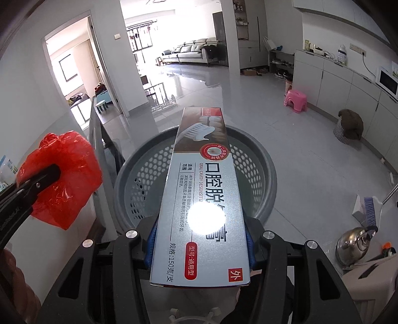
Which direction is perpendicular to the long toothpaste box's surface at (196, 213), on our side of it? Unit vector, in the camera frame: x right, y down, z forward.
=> [-0.02, -0.73, -0.68]
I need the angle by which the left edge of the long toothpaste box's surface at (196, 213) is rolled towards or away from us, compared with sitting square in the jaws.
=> away by 1°
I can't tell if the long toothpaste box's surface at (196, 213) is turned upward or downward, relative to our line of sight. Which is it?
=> up
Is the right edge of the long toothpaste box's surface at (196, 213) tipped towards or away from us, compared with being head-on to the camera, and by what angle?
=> towards by 2°
